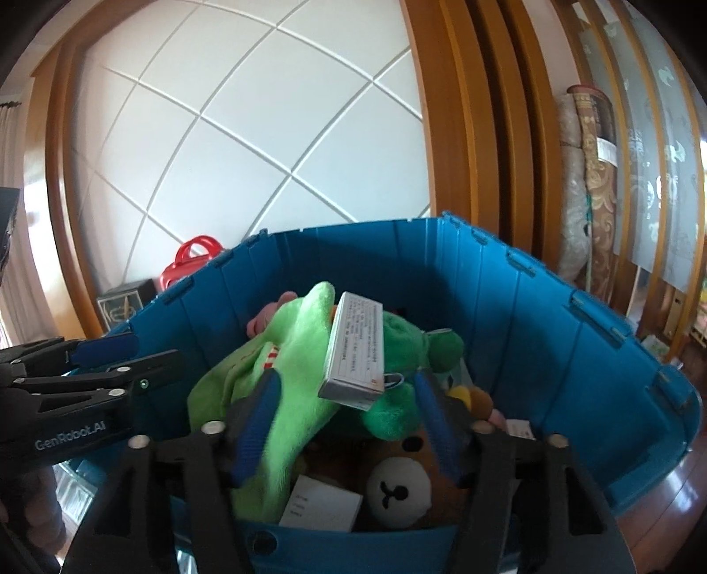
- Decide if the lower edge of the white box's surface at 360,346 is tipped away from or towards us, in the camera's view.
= Towards.
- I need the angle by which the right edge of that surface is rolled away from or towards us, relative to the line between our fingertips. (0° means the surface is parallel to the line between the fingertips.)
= Away by 18°.
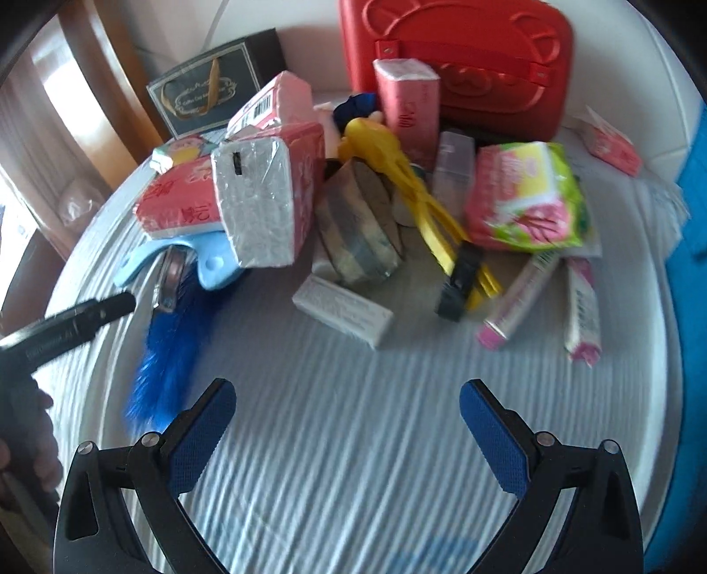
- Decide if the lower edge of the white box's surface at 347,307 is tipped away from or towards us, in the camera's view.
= Towards.
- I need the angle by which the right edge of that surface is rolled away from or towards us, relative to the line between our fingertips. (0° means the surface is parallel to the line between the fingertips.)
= Towards by 12°.
